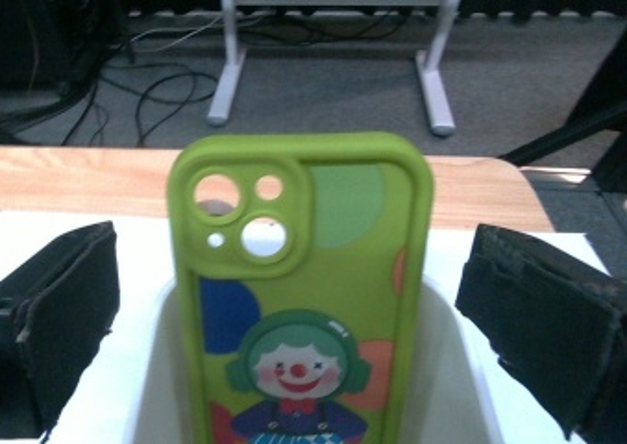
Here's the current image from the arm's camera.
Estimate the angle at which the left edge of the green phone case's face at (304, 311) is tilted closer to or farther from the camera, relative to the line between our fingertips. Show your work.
Normal (right, down, forward): [0.13, 0.37, -0.92]
Line between the fingertips: [0.99, 0.01, 0.16]
Result: Farther by 1°
